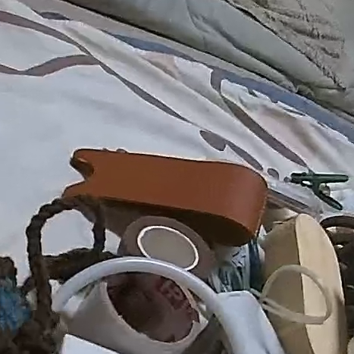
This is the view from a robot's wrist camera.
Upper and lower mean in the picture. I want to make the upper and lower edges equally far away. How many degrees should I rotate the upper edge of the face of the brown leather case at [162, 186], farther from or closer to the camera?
turn it closer to the camera by 53 degrees
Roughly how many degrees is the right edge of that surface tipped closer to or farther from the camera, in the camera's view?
farther by 1 degree
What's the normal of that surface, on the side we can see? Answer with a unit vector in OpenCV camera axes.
[0.03, -0.81, -0.59]
